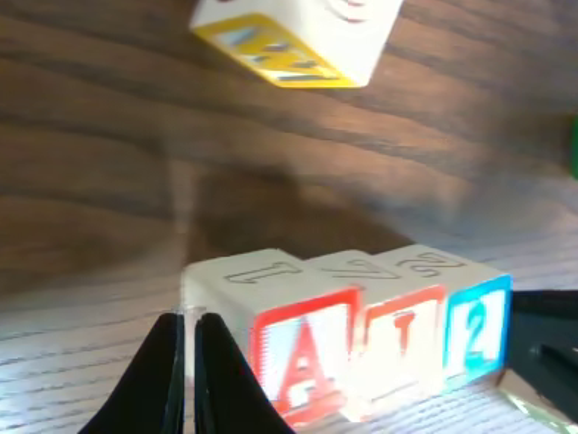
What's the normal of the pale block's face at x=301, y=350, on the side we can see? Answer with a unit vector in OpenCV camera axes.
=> [0.64, 0.20, -0.74]
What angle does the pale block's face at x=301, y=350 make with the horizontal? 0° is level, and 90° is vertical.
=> 2°
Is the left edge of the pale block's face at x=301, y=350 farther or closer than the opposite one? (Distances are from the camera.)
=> Closer
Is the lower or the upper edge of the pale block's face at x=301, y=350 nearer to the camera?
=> Upper
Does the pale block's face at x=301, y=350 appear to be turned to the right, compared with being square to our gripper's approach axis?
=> Yes
